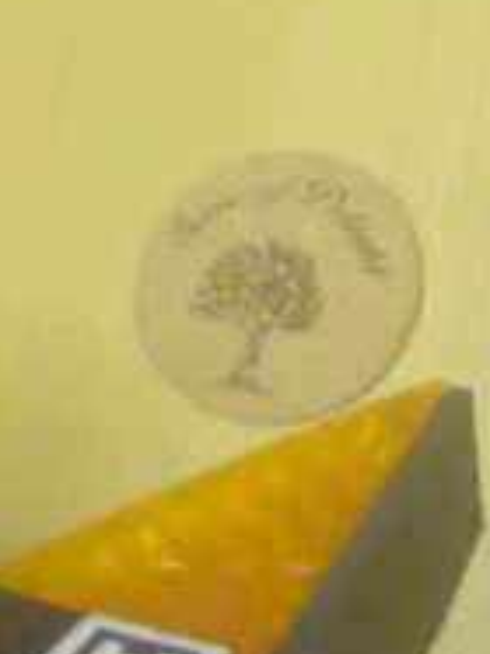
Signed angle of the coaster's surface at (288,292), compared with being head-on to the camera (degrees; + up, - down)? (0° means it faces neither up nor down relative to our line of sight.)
18

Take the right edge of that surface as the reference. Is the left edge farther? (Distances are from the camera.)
yes

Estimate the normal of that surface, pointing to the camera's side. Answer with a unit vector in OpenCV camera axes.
(-0.46, -0.25, -0.85)

